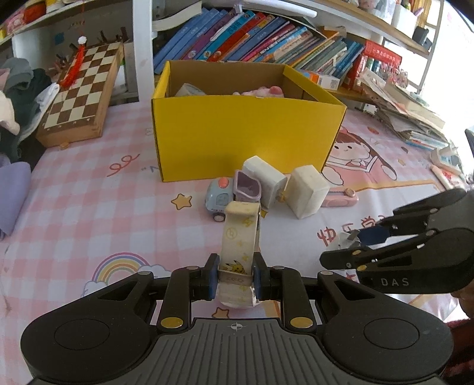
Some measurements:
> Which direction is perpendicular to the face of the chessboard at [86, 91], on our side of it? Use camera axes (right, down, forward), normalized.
(0.18, -0.32, -0.93)
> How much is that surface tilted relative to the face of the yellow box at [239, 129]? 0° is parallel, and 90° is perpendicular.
65°
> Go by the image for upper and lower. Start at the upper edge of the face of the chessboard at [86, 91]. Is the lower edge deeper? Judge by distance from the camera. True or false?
false
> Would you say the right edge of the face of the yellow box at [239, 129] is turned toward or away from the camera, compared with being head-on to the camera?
away
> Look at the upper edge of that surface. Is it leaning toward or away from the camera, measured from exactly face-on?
toward
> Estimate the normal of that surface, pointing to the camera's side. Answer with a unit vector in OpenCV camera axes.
(0.20, 0.72, -0.67)
